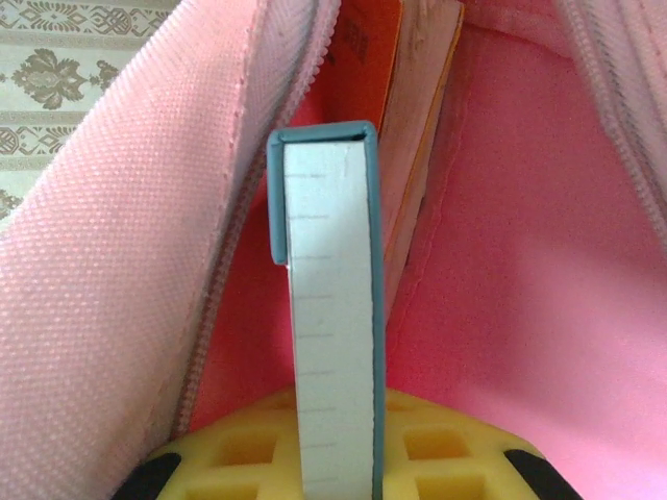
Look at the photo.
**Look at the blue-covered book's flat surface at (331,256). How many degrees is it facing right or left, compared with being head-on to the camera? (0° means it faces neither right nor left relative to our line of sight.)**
7° right

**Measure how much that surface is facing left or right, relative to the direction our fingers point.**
9° right

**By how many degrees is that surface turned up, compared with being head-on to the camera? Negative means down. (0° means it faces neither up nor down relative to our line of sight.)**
-5

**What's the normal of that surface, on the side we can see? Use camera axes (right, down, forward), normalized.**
(0.13, 0.07, -0.99)

